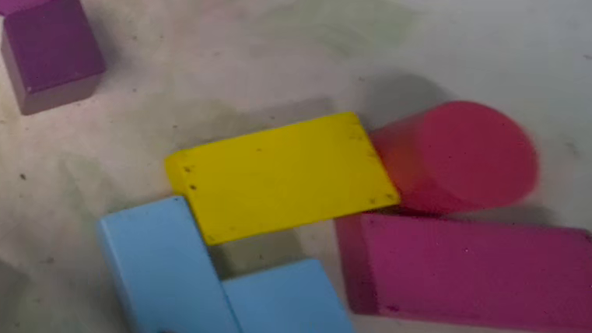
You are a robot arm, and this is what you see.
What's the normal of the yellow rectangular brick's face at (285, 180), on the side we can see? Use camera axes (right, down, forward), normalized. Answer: x=0.45, y=-0.22, z=-0.86
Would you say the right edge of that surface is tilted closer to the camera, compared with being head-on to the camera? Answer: No
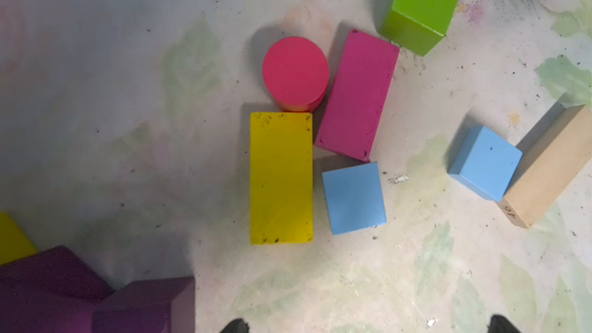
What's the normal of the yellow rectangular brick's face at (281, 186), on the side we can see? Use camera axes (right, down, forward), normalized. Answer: x=-0.04, y=0.00, z=-1.00
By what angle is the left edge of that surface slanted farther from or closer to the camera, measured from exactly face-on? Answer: Farther from the camera by 5°
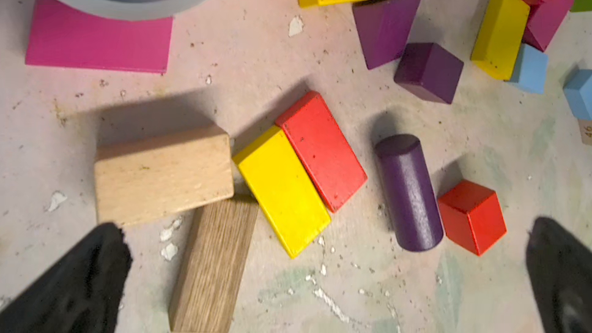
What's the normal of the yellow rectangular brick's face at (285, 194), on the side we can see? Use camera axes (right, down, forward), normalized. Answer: x=0.39, y=0.22, z=-0.89
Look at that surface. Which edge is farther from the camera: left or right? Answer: The right edge
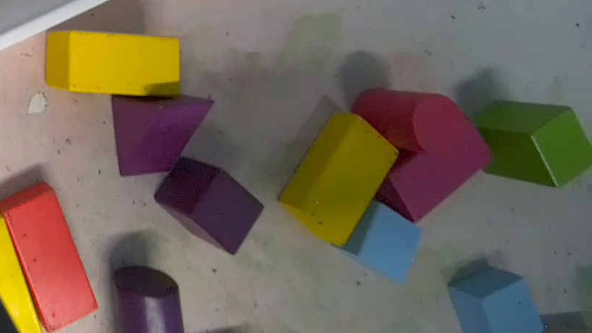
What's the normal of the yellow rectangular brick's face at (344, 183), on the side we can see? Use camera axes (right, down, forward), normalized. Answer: x=0.69, y=0.15, z=-0.71
